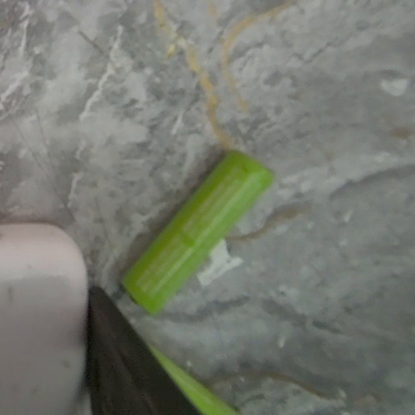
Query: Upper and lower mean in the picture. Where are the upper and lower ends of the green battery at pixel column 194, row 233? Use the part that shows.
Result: column 257, row 161 and column 134, row 300
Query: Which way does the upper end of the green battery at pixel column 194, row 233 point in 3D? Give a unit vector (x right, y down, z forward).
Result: (0.64, -0.77, 0.06)
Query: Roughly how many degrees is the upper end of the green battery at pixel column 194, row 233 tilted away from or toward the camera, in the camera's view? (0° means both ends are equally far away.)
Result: 0 degrees.
